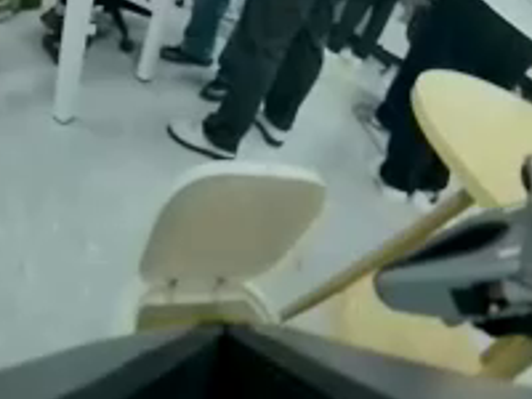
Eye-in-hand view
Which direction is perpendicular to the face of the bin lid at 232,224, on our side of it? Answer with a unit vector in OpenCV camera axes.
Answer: [0.26, 0.81, -0.52]
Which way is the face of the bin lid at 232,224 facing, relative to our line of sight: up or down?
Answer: down
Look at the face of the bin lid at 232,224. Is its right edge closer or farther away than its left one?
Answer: farther away
